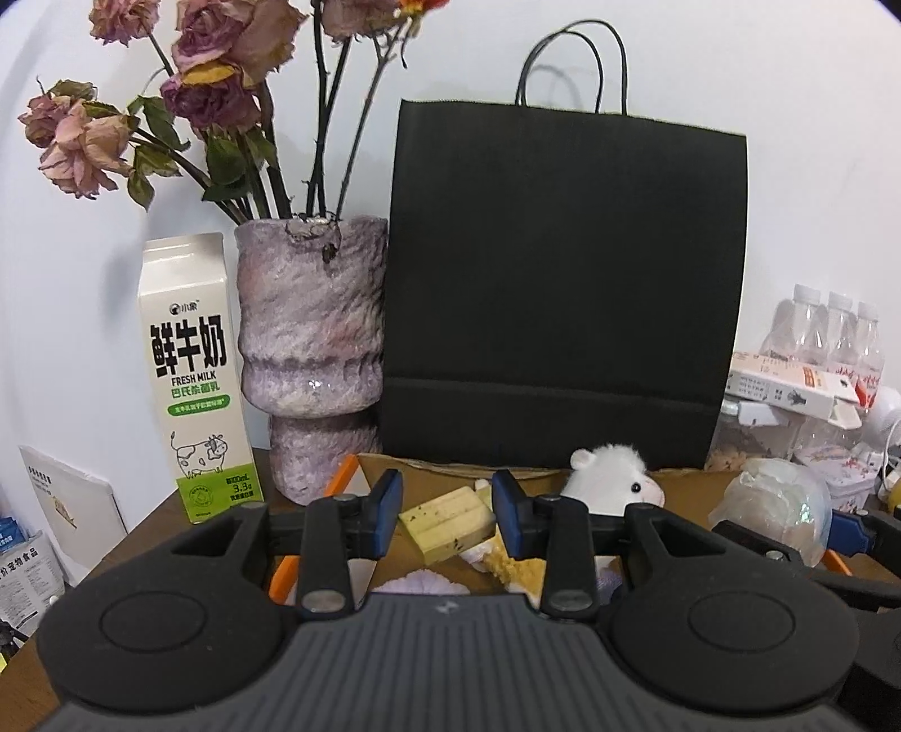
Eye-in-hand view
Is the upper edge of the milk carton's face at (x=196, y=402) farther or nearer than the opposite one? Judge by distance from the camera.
nearer
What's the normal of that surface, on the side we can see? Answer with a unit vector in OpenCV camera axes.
[0.51, 0.25, -0.82]
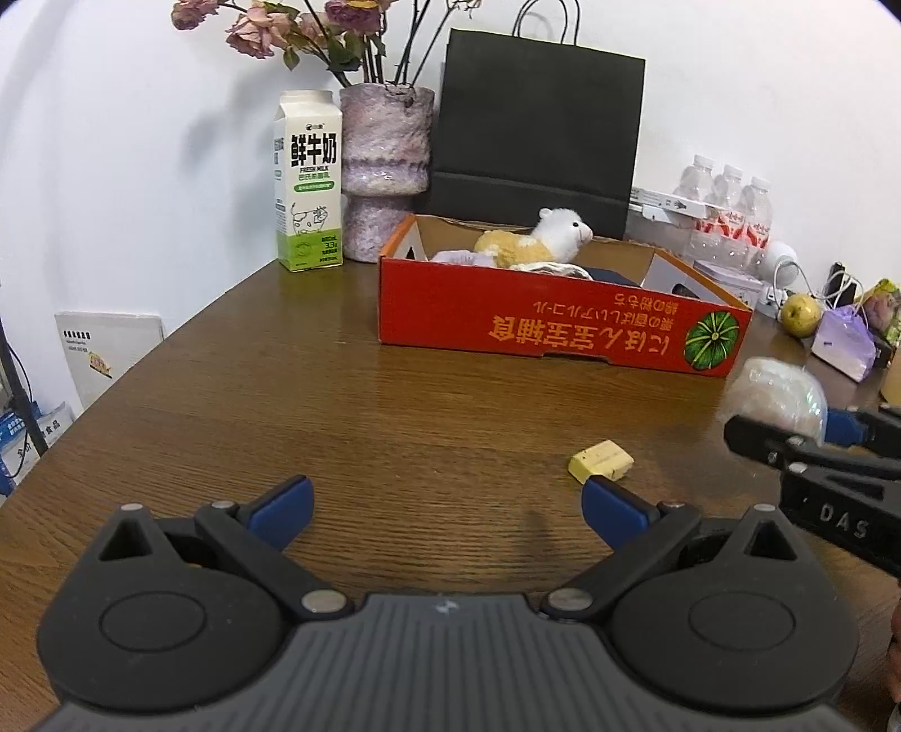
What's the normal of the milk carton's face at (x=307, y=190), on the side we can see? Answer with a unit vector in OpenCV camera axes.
[0.56, 0.43, -0.71]
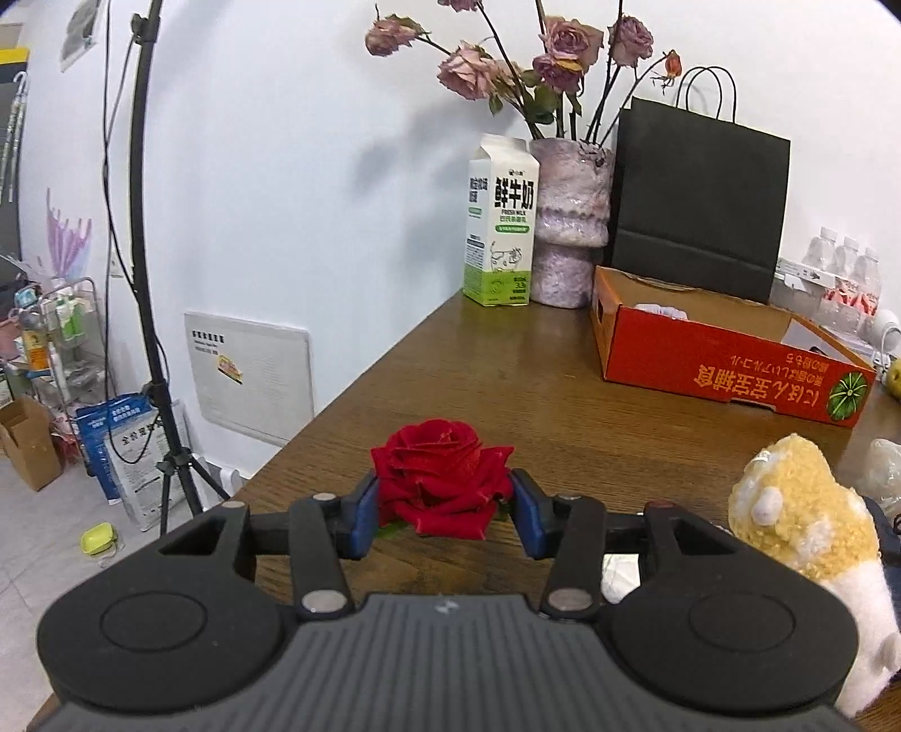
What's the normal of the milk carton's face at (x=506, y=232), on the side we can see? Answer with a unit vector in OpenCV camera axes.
[0.36, 0.39, -0.85]
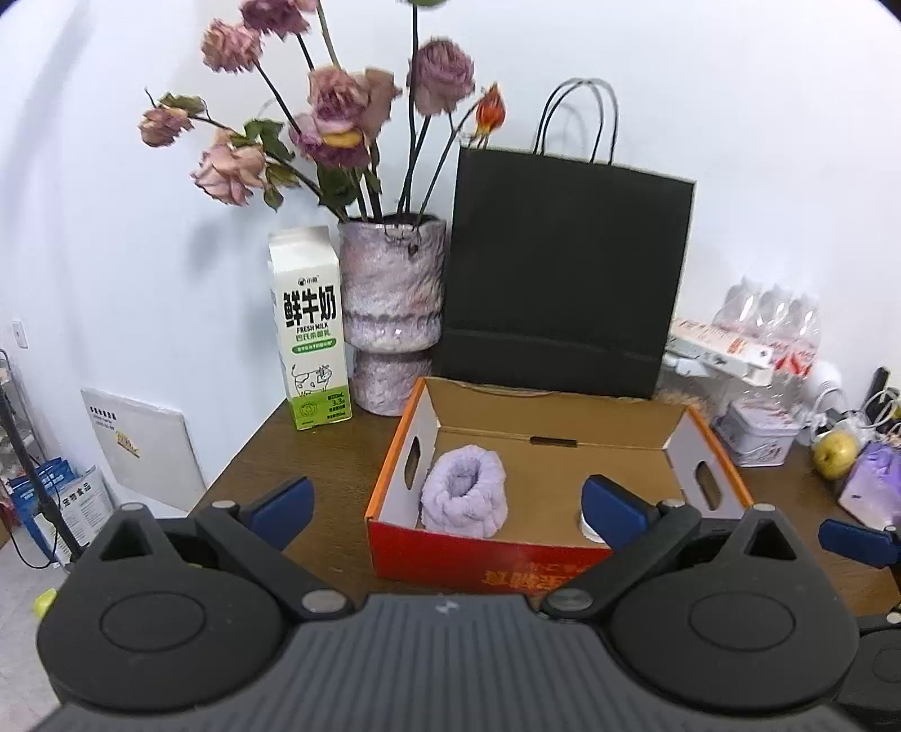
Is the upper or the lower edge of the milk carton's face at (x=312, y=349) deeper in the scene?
the lower edge
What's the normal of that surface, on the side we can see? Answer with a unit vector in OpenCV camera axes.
[0.48, 0.39, -0.78]
